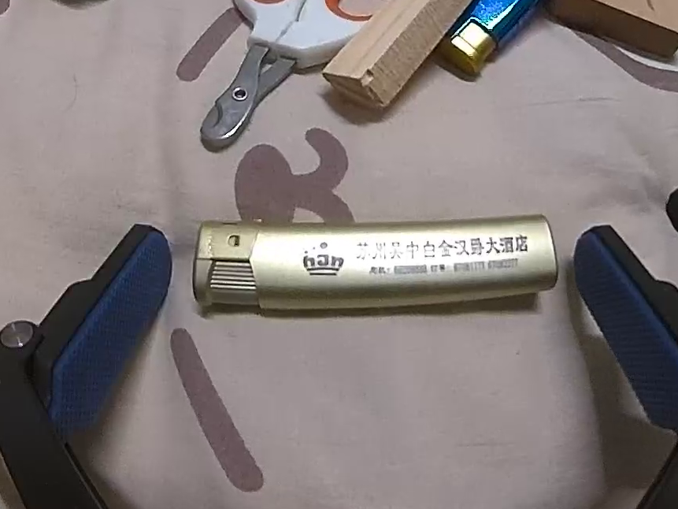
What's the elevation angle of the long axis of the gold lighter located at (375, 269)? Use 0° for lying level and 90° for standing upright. 2°
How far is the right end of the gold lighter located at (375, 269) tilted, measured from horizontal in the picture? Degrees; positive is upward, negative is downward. 2
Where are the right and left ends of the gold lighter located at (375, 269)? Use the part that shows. (557, 253) and (191, 267)
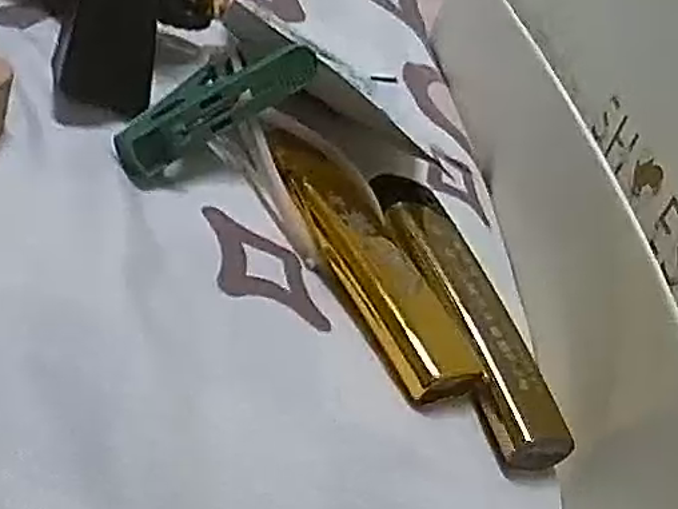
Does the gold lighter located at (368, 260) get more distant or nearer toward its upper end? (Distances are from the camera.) more distant
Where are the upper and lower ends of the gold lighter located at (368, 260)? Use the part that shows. (274, 125) and (451, 403)
